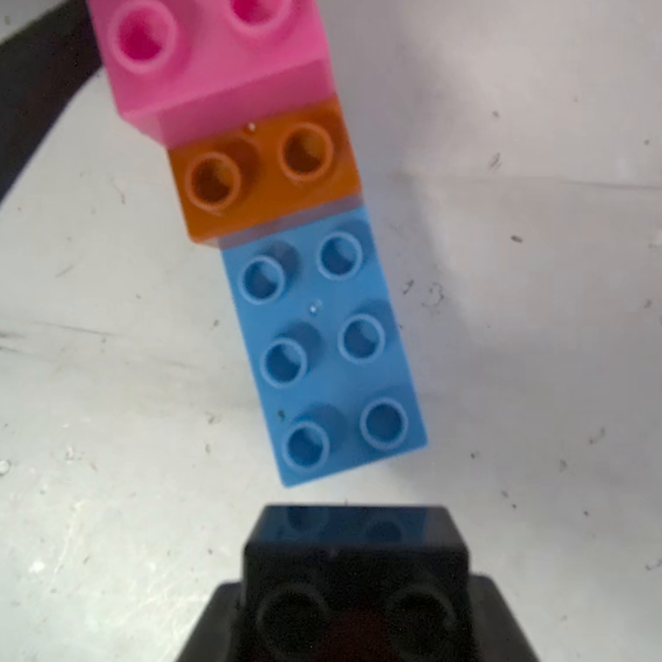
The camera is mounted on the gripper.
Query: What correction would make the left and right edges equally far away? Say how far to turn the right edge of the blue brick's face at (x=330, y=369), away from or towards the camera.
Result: Turn it 3° away from the camera
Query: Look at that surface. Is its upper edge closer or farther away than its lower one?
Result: Closer
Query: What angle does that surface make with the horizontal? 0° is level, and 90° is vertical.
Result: 2°
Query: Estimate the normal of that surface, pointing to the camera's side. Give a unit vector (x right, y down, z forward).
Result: (-0.05, 0.09, -0.99)
